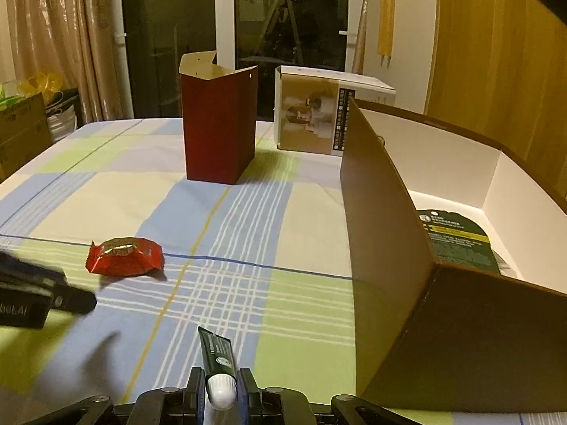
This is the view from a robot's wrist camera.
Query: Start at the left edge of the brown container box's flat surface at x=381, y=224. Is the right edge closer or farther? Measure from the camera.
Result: Closer.
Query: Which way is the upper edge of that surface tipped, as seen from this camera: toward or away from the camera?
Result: Away.
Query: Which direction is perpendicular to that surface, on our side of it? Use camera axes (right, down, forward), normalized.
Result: (-0.99, -0.11, 0.04)
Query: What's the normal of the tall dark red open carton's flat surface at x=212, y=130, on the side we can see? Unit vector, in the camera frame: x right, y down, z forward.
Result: (-0.12, 0.50, -0.86)
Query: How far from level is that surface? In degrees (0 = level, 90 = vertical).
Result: 90 degrees.
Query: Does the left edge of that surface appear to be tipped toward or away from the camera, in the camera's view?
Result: Away.
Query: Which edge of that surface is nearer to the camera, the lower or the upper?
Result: Upper.
